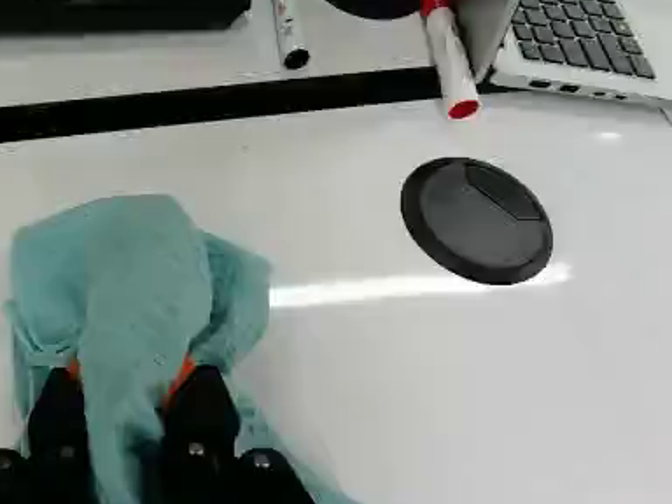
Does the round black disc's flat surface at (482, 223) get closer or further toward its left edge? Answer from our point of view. closer
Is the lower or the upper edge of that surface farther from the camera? the upper edge
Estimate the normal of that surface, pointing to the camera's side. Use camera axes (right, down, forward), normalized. [0.39, -0.44, -0.81]
